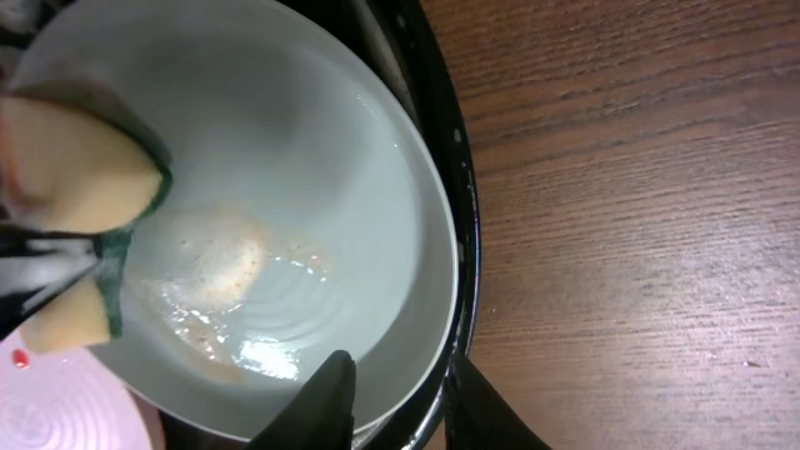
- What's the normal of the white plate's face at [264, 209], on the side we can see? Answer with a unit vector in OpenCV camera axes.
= [-0.18, 0.34, -0.92]
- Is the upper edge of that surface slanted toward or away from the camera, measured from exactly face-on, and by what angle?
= 21 degrees toward the camera
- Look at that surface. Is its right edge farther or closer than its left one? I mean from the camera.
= Closer
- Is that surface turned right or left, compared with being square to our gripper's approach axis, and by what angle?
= 11 degrees left
